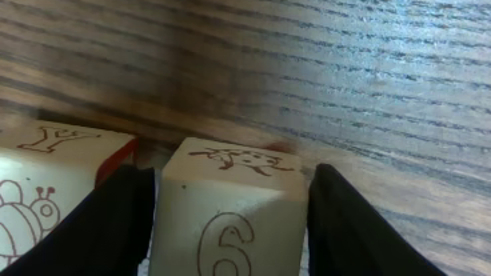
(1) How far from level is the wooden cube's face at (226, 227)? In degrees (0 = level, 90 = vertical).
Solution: 4 deg
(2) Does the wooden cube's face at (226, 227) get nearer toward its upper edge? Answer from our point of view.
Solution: yes
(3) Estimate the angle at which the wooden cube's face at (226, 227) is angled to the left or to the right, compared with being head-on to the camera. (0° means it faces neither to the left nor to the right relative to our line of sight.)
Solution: left by 4 deg
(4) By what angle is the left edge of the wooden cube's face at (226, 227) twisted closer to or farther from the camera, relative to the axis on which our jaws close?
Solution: farther by 5 deg
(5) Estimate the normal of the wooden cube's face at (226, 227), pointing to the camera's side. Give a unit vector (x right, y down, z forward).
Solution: [-0.02, 0.19, -0.98]
